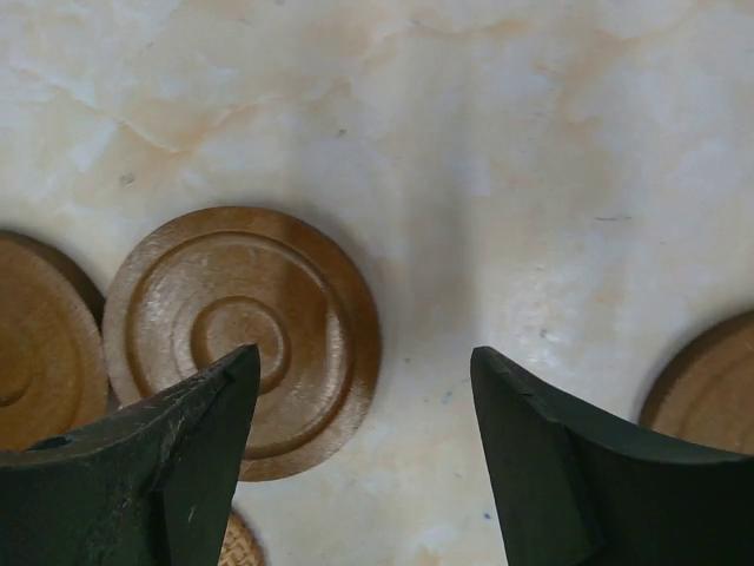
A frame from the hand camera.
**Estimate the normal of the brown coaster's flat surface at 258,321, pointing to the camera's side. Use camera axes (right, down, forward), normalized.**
[-0.09, 0.18, -0.98]

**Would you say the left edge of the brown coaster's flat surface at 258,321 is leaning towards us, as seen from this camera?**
No

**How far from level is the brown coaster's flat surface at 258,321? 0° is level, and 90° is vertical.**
1°

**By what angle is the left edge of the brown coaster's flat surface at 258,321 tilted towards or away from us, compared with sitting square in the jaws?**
6° away from us

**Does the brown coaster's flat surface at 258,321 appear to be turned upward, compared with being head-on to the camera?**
No

